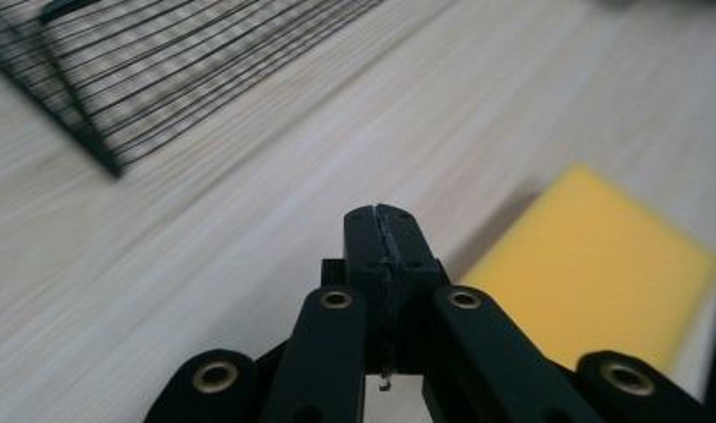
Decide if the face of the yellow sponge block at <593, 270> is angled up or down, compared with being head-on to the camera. Up.
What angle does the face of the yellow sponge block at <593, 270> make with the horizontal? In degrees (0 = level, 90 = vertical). 1 degree.
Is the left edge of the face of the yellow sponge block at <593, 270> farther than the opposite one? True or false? False.
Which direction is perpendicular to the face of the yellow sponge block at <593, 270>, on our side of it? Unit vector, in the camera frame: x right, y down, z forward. [0.16, -0.51, -0.84]
